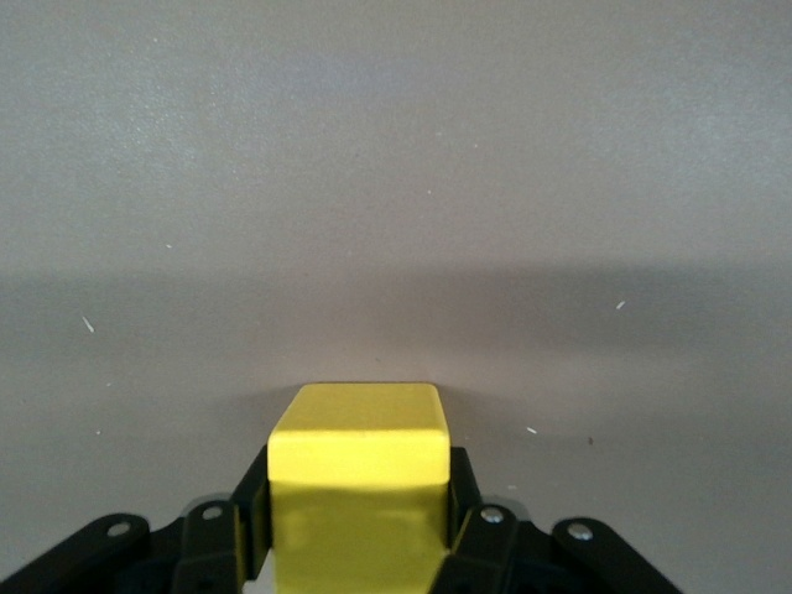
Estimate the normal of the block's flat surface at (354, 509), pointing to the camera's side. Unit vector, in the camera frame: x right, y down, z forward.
[0.02, 0.05, -1.00]

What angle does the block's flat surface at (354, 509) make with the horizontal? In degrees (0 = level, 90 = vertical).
9 deg

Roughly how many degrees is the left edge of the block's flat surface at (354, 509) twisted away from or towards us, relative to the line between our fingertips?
towards by 1 deg

